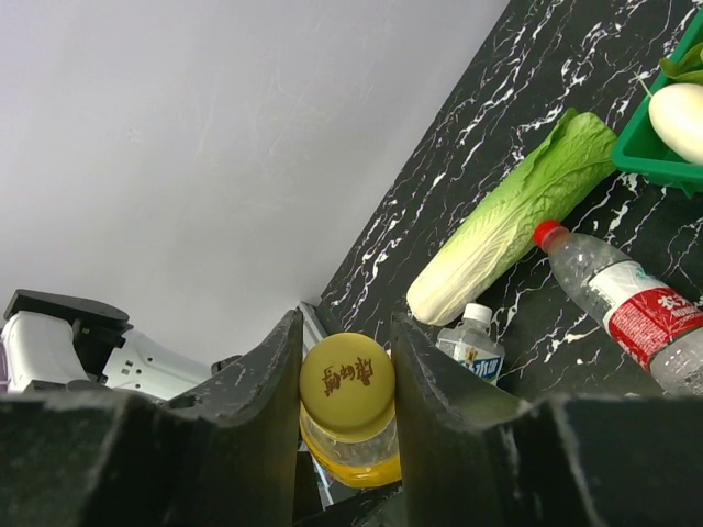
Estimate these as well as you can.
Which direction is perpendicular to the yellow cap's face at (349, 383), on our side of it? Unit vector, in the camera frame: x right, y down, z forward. [0.01, -0.43, -0.90]
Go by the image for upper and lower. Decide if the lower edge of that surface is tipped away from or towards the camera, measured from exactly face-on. Towards
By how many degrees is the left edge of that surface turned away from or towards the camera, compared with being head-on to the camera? 1 deg towards
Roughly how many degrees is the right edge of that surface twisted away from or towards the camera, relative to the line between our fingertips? 2 deg away
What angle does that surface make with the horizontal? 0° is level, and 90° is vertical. 50 deg
